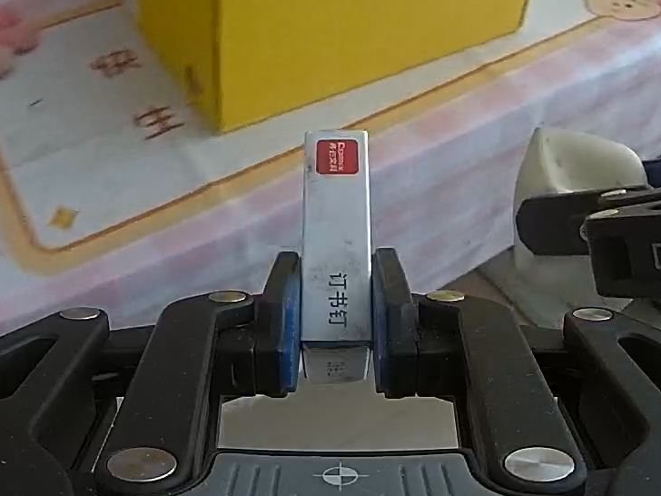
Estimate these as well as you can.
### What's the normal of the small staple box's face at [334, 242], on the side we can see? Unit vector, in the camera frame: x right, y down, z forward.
(0.03, -0.54, -0.84)

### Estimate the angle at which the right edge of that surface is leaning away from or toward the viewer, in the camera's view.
away from the viewer by 3°

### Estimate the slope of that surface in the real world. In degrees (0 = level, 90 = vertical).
7°

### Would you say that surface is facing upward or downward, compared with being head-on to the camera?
upward

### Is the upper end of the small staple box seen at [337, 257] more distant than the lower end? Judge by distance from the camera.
yes

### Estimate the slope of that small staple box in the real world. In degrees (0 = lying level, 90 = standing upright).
7°

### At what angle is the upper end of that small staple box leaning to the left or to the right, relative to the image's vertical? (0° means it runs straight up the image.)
to the right by 2°

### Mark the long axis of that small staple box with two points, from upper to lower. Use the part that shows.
[340, 130] and [333, 384]

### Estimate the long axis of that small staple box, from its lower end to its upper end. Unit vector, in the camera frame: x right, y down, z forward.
(0.03, -0.85, 0.53)

